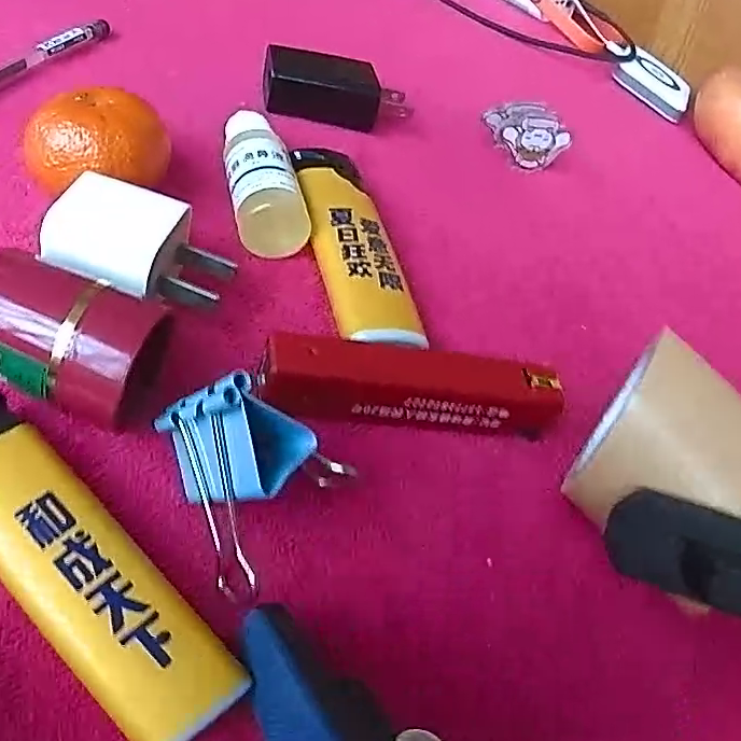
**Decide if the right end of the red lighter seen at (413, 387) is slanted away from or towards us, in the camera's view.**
away from us

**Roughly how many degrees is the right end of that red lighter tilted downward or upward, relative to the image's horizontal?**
6° downward

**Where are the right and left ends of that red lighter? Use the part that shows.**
(563, 404) and (259, 374)

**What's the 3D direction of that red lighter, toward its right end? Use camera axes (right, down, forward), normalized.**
(0.93, 0.07, 0.36)

